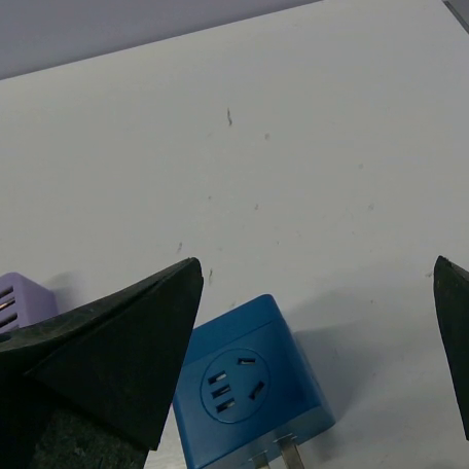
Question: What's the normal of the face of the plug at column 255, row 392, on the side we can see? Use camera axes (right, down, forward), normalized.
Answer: (-0.31, -0.52, -0.79)

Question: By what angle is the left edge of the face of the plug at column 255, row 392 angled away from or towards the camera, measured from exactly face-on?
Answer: 17° away

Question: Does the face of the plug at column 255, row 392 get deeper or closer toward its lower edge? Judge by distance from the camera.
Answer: closer

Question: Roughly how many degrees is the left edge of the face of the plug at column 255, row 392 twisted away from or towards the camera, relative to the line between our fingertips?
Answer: 7° away

